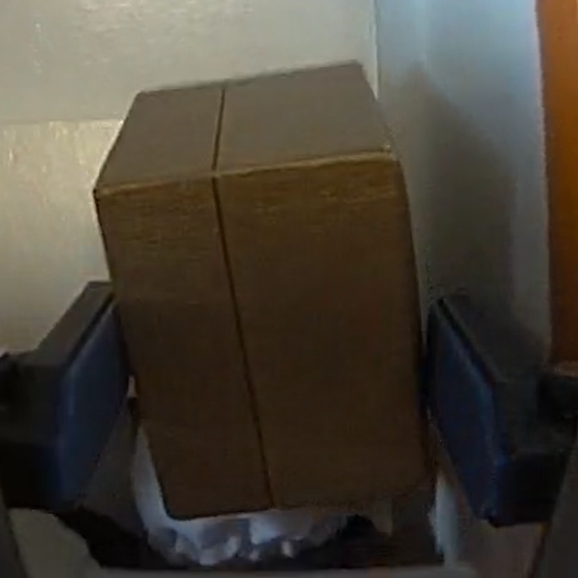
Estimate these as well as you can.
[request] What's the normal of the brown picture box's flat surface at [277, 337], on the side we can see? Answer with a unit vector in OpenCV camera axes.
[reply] x=0.00, y=0.30, z=-0.95
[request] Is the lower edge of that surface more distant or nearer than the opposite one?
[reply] more distant
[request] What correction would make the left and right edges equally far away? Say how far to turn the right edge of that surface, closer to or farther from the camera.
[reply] turn it 1 deg farther from the camera
